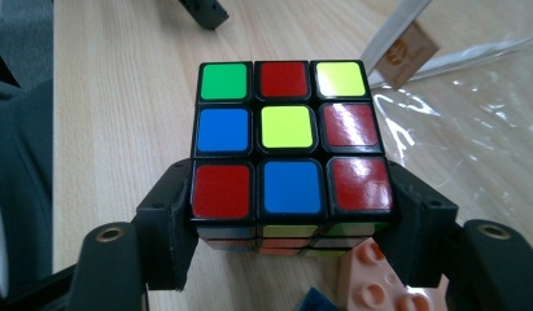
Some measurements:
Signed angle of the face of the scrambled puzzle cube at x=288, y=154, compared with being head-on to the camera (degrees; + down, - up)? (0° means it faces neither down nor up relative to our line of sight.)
-27
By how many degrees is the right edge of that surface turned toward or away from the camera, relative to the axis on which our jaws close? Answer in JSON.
{"direction": "toward", "degrees": 2}
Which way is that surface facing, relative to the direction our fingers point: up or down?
Up
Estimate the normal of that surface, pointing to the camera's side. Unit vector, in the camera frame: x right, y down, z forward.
[0.00, -0.45, -0.89]
